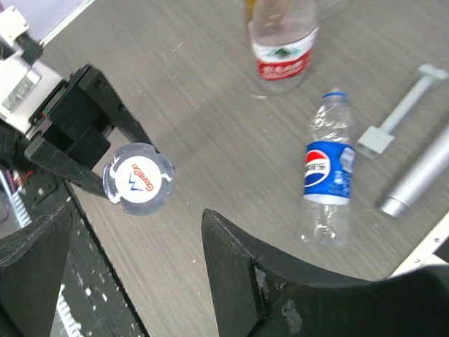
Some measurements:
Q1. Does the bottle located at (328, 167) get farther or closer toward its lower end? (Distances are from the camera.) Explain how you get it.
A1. Ends: lower (320, 244); upper (336, 88)
Axis, upper to lower (right, down, forward): (-0.16, 0.95, -0.28)
Result: closer

